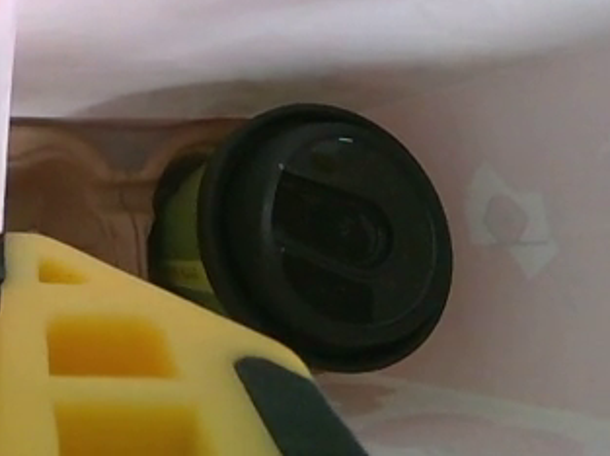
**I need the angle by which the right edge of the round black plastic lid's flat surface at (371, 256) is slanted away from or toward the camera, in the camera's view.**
29 degrees away

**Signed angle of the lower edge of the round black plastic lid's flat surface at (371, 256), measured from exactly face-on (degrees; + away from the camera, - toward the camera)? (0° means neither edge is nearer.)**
-3

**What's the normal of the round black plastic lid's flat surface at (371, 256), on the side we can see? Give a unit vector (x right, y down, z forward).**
[0.43, -0.07, -0.90]

